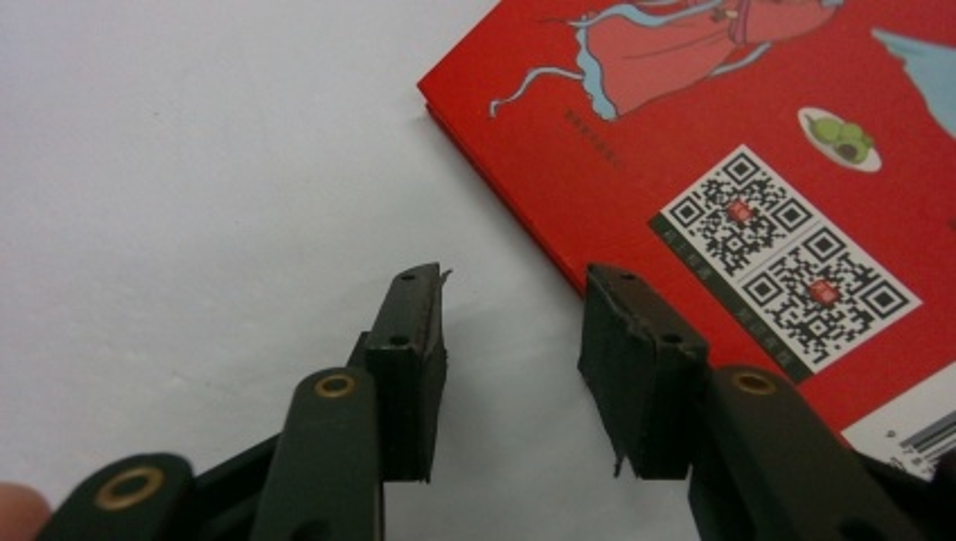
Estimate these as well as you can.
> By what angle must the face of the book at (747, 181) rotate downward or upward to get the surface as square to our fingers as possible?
Turn it down by 26 degrees.
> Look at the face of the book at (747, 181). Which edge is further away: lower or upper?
Upper.
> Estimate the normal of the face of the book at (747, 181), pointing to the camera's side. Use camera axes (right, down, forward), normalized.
(-0.46, -0.13, -0.88)
